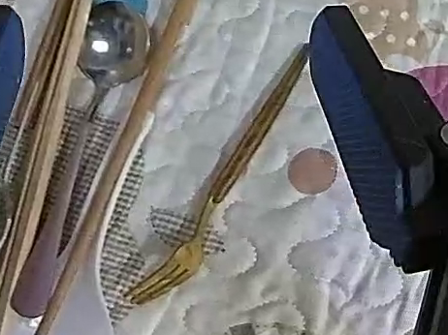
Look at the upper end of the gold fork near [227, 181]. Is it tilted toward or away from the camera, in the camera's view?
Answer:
away
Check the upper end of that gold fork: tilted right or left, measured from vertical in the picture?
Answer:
right
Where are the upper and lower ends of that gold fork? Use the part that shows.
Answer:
[301, 43] and [145, 312]
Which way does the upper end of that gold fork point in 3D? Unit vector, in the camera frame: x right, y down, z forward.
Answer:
[0.47, -0.87, 0.15]
